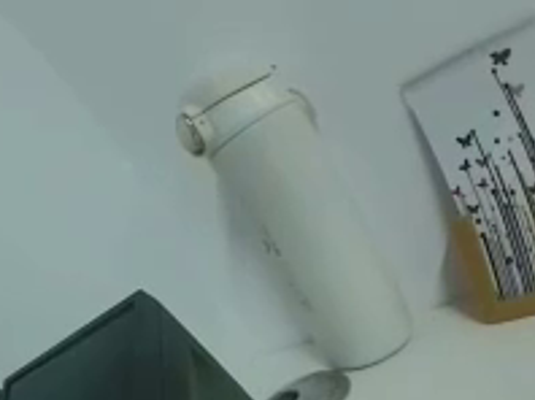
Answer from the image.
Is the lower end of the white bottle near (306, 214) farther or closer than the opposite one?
Farther.
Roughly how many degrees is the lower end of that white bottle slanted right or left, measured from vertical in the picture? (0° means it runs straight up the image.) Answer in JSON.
{"direction": "right", "degrees": 29}
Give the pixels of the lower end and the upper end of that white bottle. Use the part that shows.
(375, 361) and (216, 72)
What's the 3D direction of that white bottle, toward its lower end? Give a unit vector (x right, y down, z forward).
[0.51, 0.86, 0.09]
